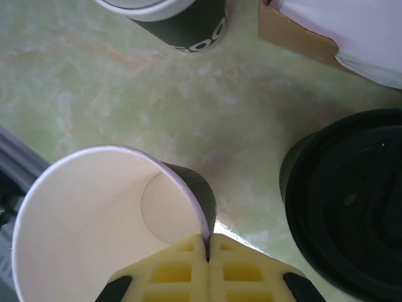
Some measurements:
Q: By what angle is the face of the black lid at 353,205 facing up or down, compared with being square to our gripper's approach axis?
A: Up by 26 degrees
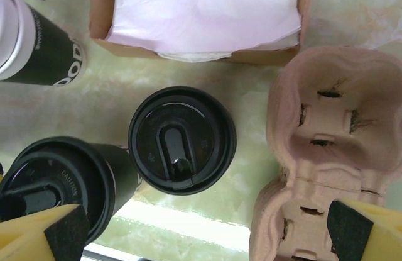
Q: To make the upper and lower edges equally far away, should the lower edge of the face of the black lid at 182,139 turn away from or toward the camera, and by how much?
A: 0 degrees
